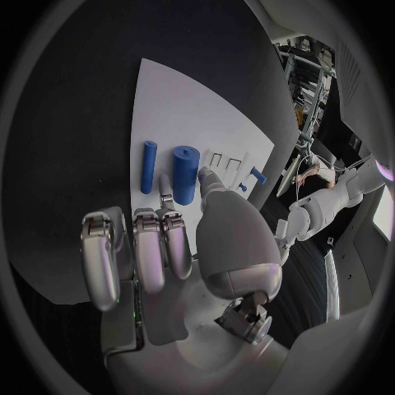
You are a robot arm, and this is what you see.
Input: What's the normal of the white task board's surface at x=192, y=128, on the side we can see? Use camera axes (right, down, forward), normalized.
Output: x=0.54, y=0.60, z=-0.59
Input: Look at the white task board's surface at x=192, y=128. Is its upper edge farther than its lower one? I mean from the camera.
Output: No
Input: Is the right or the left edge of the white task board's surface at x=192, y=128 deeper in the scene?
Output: The right edge
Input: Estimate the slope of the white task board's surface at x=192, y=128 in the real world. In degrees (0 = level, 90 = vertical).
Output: 1 degree
